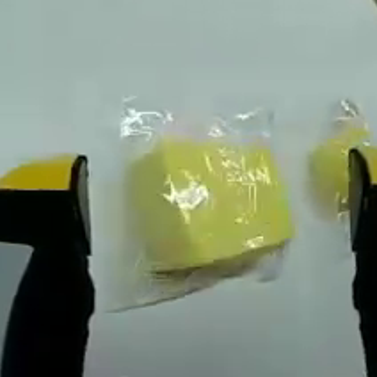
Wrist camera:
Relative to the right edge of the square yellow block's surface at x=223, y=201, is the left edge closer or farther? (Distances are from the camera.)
closer
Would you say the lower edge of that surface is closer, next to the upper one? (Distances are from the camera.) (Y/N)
Y
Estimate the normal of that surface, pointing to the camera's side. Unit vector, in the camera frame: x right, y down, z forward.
[0.56, -0.29, -0.78]
